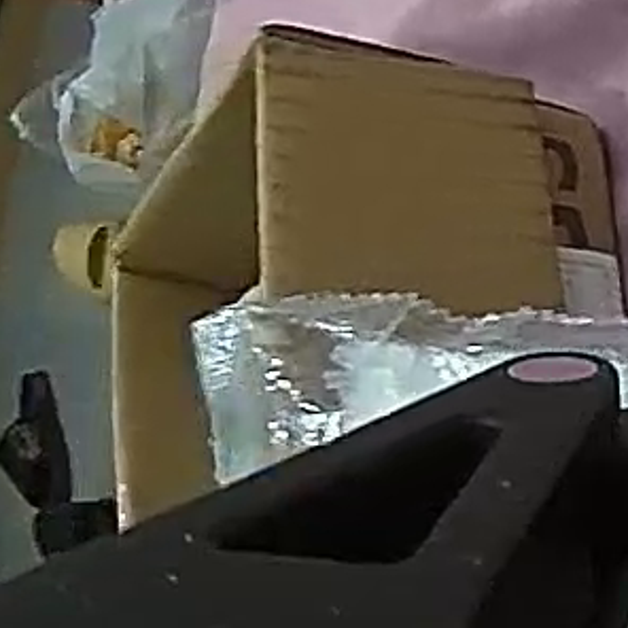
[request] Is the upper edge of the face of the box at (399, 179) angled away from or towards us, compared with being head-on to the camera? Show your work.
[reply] Normal (right, down, forward): x=0.22, y=-0.36, z=-0.91
Result: Away from us.
